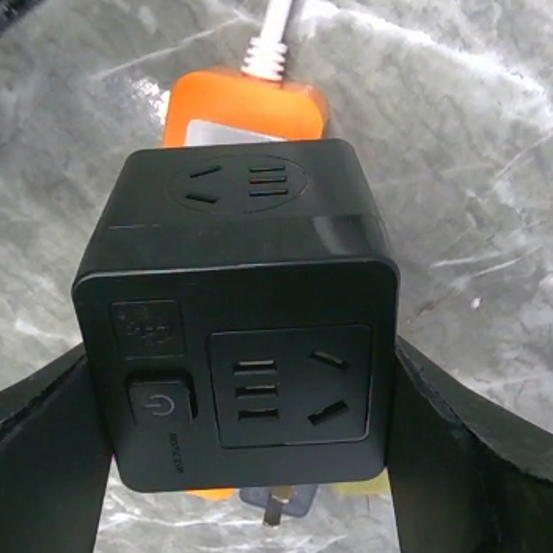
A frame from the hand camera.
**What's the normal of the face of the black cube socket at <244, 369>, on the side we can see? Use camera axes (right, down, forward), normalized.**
x=0.02, y=0.50, z=-0.86

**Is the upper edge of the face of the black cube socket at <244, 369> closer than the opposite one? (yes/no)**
yes

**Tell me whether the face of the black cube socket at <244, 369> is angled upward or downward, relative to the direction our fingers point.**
up

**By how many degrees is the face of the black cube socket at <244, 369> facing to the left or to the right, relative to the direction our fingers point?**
2° right

